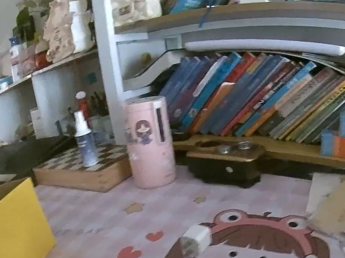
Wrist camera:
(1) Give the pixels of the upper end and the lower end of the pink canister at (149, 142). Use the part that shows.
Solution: (143, 97) and (157, 187)
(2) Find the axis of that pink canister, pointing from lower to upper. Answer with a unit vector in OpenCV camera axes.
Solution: (-0.13, -0.97, -0.21)
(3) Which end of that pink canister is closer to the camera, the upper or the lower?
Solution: The upper end
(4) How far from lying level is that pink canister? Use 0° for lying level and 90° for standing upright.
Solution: 88 deg
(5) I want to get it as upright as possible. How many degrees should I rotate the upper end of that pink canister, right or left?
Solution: Turn it left by 1 deg
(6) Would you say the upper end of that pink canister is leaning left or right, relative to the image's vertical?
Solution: Left
